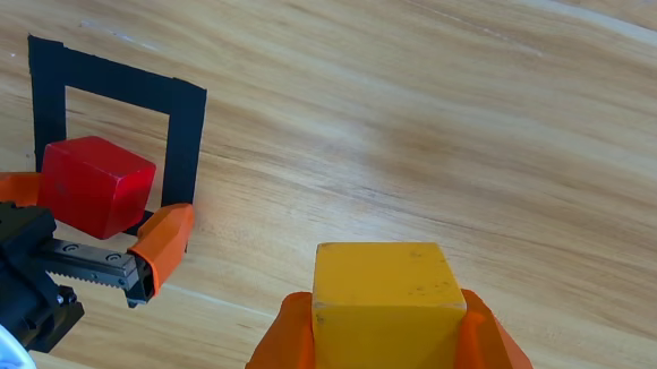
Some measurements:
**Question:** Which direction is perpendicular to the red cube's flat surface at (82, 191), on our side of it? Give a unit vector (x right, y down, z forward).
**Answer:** x=-0.20, y=0.19, z=-0.96

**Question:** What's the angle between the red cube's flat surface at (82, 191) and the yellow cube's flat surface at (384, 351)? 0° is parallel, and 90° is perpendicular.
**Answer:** 11°

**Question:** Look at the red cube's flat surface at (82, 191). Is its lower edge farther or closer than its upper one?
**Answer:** Farther

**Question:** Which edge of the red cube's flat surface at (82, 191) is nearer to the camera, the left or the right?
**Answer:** The right edge

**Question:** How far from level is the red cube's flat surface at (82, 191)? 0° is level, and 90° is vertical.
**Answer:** 3°

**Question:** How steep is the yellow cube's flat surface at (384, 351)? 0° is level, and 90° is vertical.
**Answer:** 9°

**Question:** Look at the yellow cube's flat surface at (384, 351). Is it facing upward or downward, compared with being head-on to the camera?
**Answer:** Downward

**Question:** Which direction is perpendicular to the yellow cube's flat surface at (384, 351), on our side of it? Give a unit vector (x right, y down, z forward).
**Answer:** x=-0.05, y=0.31, z=-0.95

